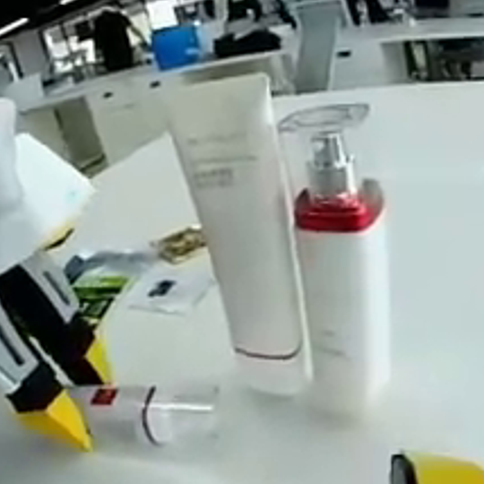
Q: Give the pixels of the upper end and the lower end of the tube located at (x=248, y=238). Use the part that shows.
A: (x=211, y=81) and (x=276, y=397)
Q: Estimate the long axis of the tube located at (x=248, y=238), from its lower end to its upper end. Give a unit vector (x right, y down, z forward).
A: x=-0.19, y=-0.90, z=-0.38
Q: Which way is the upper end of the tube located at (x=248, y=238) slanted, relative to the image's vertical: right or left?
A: left
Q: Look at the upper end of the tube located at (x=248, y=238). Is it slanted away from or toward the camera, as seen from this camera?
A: toward
